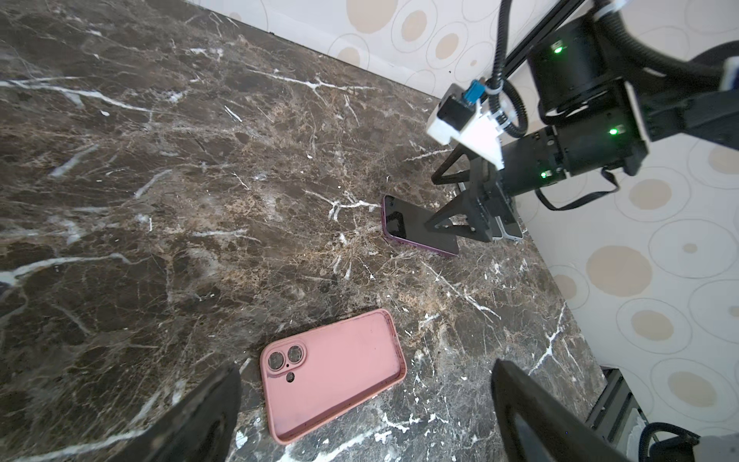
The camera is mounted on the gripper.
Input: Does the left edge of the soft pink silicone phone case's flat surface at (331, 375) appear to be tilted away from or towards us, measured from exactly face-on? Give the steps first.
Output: Normal (right, down, forward): x=0.52, y=-0.44, z=-0.73
Result: Towards
